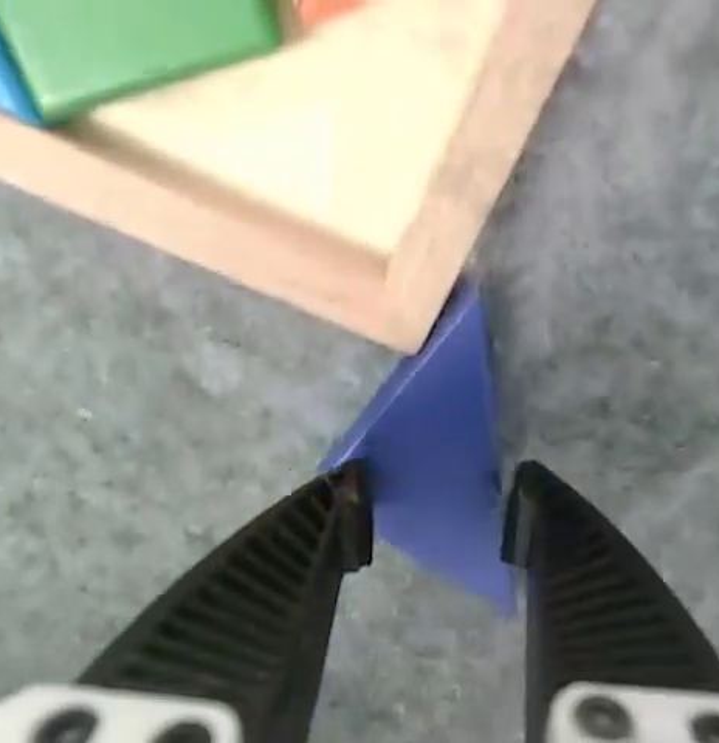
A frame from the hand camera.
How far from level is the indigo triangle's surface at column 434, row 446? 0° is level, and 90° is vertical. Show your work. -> Normal (right, down, forward): x=-0.09, y=0.42, z=-0.90
Up: x=-0.09, y=0.42, z=-0.90
Result: 0 deg
